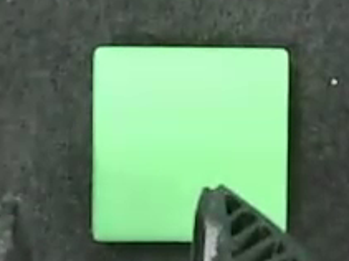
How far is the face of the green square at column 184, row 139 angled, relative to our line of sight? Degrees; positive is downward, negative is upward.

1

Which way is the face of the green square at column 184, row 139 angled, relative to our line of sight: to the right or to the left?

To the right

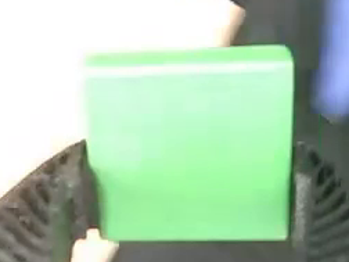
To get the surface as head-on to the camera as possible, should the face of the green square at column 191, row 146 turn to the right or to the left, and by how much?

Turn it to the right by 2°

